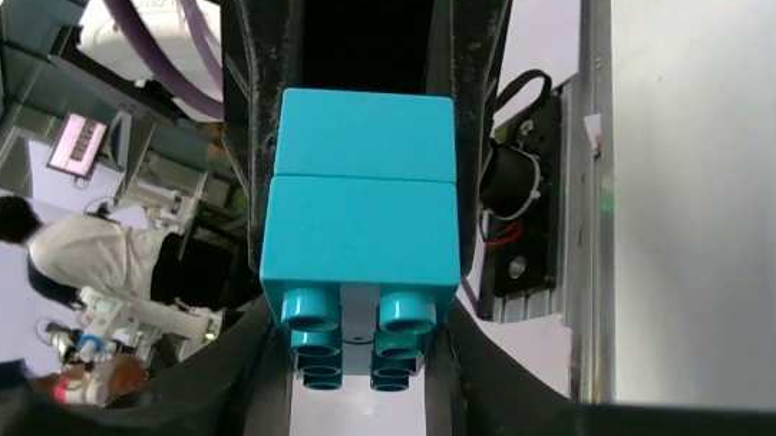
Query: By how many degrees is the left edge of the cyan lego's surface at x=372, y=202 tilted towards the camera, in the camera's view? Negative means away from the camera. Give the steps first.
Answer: Normal (right, down, forward): [0.06, -0.47, -0.88]
Result: 2
